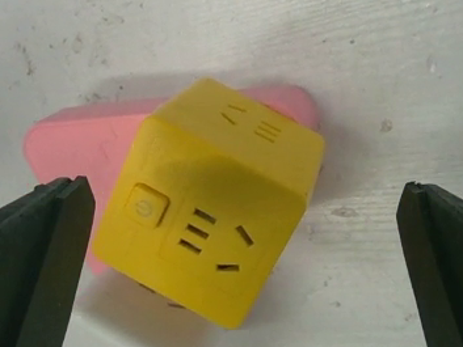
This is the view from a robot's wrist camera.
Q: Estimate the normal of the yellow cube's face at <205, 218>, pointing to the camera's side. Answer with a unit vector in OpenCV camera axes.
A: [-0.22, 0.31, -0.92]
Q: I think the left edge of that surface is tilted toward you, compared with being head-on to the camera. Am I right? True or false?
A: false
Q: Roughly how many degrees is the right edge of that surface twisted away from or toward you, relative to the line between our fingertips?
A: 11 degrees toward me
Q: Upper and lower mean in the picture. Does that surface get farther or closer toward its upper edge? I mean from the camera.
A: closer
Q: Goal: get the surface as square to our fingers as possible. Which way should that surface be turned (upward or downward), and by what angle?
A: turn it 37 degrees downward
